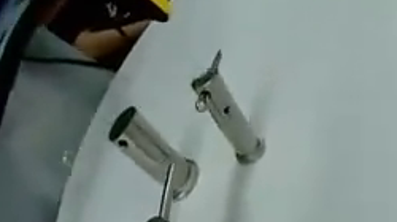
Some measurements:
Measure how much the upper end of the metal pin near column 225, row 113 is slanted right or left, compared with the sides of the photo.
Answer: 33° left
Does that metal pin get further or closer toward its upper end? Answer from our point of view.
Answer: Closer
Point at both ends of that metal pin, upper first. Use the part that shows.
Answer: column 196, row 66 and column 256, row 159
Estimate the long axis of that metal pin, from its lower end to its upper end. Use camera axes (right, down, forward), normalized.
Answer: x=-0.51, y=-0.64, z=-0.58
